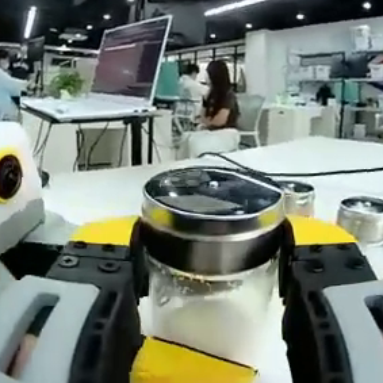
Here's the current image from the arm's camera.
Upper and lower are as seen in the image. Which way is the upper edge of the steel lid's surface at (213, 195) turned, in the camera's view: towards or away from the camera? Away from the camera
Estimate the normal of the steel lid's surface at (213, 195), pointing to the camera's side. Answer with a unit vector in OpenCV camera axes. [0.03, -0.90, -0.44]
